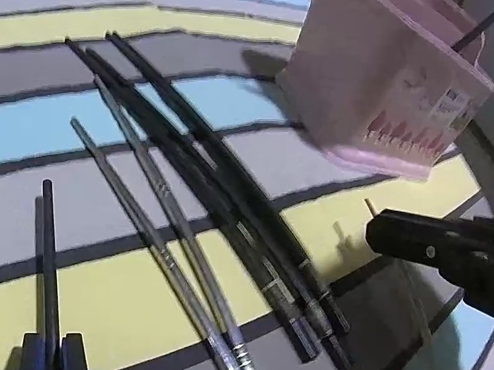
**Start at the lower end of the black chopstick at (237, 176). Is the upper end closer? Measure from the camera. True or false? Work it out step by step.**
Ends: upper (110, 32); lower (337, 339)
Axis, lower to upper (right, down, forward): (-0.57, -0.75, 0.35)
Result: False.

